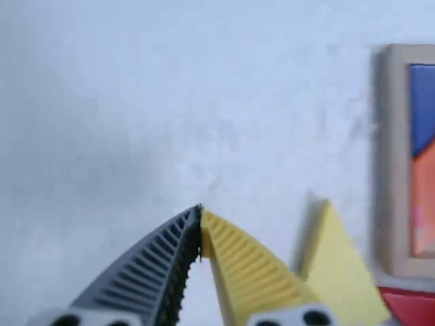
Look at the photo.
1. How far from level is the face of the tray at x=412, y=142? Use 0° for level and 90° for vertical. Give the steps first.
Normal (right, down, forward): [-0.08, -0.05, -1.00]
Up: [0.01, -0.03, -1.00]
Result: 5 degrees
